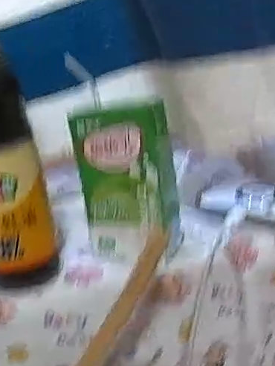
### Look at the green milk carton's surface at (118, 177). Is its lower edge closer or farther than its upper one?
Farther.

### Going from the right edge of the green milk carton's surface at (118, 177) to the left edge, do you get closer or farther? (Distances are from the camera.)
Farther.

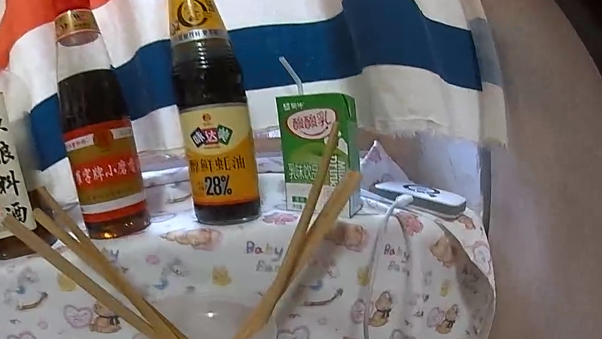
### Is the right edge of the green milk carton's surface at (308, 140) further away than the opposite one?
Nope.

